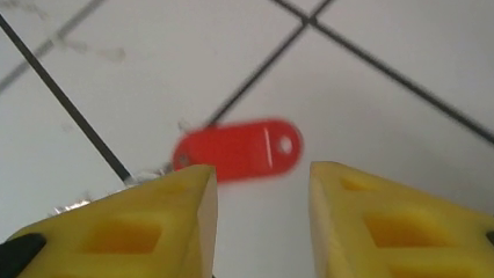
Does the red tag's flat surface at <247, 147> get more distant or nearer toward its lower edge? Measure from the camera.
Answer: nearer
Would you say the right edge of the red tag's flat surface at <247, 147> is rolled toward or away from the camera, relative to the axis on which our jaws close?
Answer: toward the camera
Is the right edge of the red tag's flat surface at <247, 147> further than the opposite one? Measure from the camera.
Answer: no
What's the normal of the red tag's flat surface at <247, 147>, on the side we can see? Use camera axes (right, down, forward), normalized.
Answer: (-0.20, -0.32, -0.92)
